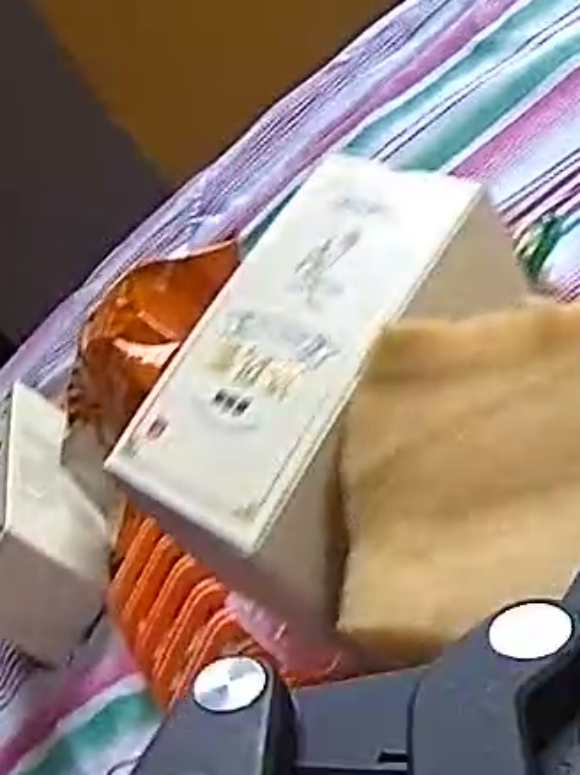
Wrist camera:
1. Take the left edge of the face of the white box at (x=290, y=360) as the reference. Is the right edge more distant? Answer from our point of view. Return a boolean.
false
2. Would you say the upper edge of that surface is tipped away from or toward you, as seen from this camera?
away
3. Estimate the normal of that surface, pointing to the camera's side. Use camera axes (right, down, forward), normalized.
(-0.49, -0.59, -0.64)
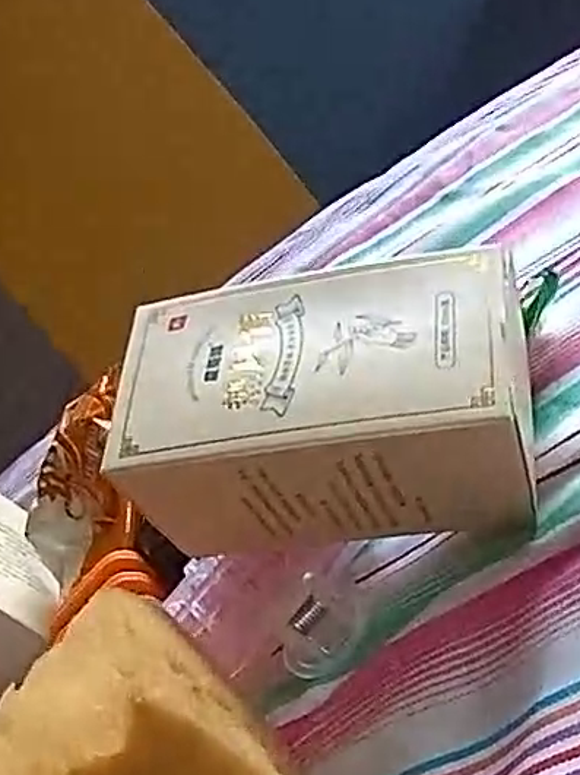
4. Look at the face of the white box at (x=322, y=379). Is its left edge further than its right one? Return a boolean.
true
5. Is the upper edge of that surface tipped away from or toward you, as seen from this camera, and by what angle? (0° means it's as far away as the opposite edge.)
38 deg away
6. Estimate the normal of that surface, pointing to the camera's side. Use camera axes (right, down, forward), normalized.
(-0.32, -0.57, -0.75)
